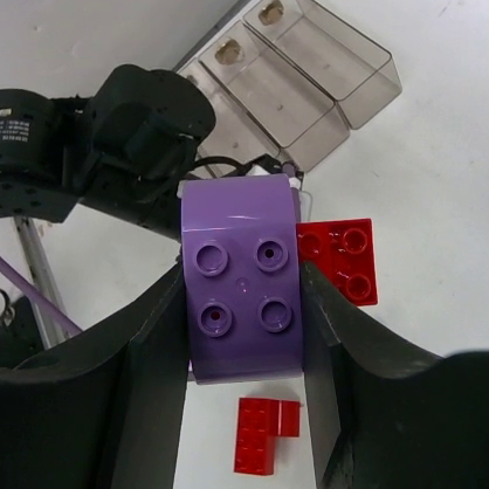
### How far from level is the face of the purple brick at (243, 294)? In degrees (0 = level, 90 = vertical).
36 deg.

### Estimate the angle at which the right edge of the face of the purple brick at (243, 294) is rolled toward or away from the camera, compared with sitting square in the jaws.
0 deg.

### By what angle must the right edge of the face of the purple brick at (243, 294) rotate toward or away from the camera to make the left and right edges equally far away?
Turn it away from the camera by 3 deg.

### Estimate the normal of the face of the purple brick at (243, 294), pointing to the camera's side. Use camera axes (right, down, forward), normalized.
(-0.05, 0.05, -1.00)

